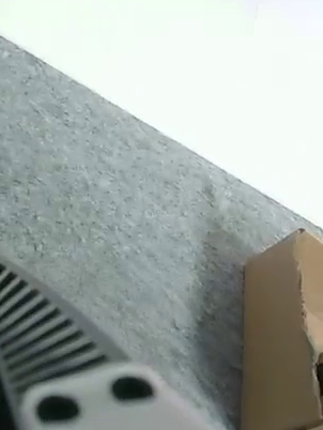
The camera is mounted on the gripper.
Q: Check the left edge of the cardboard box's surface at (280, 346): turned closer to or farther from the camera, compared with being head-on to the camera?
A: Farther
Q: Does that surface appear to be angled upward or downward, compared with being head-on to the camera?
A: Up
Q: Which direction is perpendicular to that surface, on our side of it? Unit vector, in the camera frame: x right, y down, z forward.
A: [-0.78, -0.56, -0.26]
